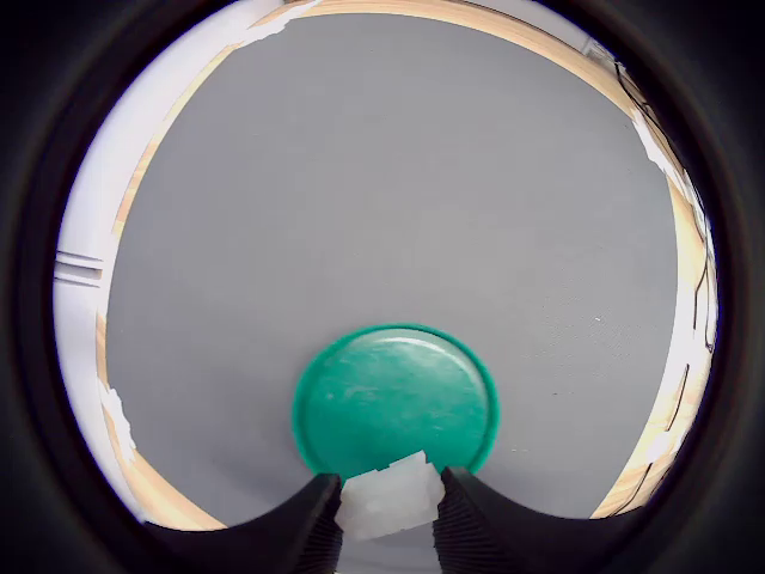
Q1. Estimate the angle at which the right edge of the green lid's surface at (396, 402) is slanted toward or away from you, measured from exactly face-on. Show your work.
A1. Normal (right, down, forward): (-0.07, -0.09, -0.99)
Result: 2 degrees toward me.

